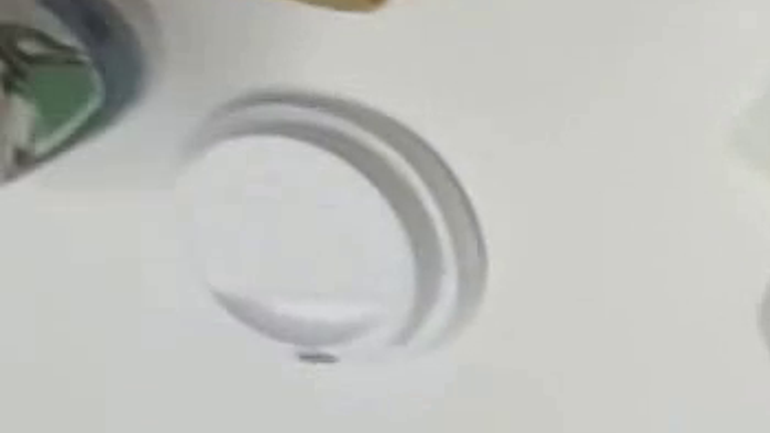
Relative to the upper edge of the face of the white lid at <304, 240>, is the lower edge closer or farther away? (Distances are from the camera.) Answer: Farther away
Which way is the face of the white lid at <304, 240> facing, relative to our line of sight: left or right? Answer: Left
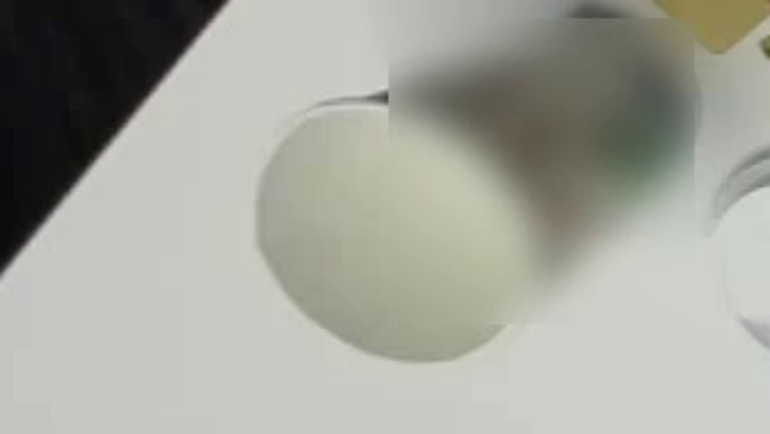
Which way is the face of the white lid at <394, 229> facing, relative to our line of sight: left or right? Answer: Left
